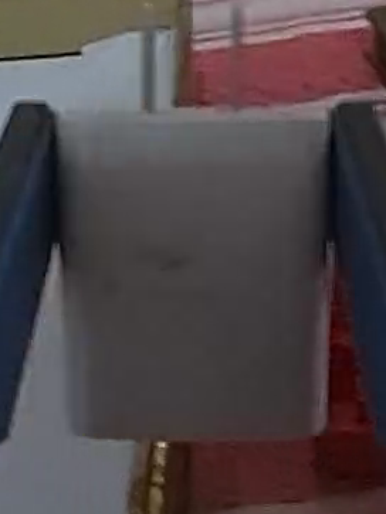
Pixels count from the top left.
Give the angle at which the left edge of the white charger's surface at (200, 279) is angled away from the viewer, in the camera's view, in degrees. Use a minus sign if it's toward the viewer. 0
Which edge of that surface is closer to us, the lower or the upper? Upper.
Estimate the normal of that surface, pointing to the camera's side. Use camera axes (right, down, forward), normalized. (-0.01, 0.35, -0.94)
